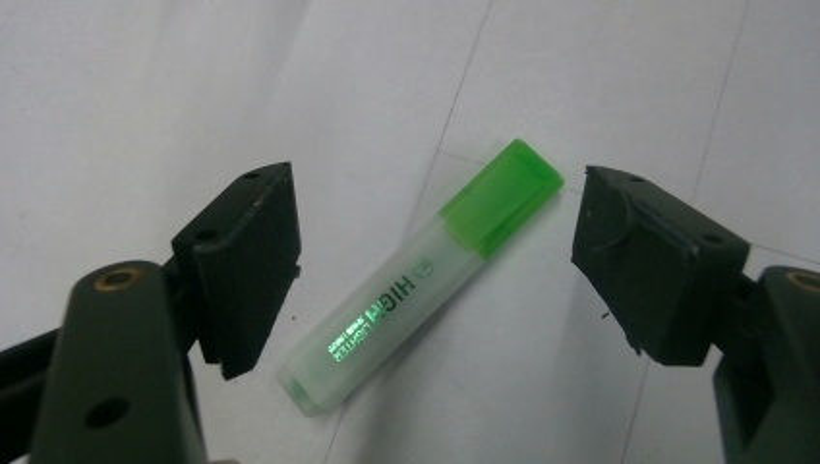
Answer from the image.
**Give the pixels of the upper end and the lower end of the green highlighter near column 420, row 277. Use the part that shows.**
column 541, row 156 and column 295, row 403

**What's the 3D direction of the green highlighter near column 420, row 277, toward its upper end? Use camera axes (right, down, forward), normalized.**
(0.71, -0.71, 0.04)

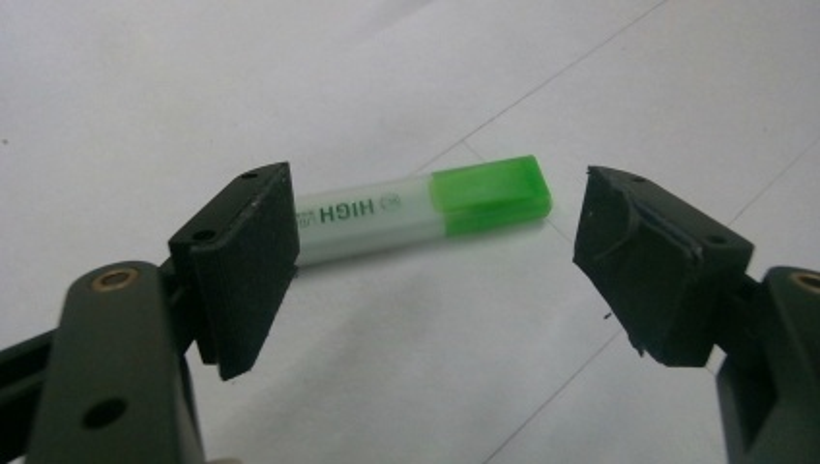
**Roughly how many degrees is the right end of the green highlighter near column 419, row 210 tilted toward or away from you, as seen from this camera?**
7 deg away

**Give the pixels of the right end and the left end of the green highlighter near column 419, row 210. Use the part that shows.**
column 548, row 183 and column 292, row 236

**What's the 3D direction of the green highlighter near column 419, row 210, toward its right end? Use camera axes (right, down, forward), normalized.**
(0.98, -0.21, 0.08)

